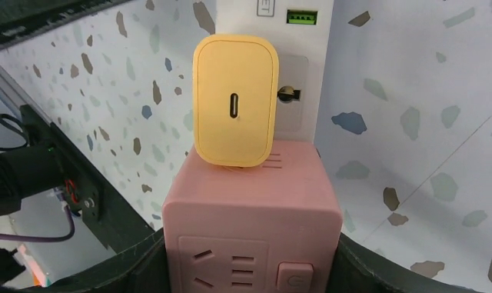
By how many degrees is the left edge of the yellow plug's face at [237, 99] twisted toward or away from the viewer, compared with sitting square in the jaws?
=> 1 degree away
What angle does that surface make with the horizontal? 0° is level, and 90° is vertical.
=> 36 degrees
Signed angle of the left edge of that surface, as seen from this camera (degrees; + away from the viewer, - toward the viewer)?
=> 4
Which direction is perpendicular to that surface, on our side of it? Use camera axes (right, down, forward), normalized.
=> x=-0.05, y=0.19, z=-0.98
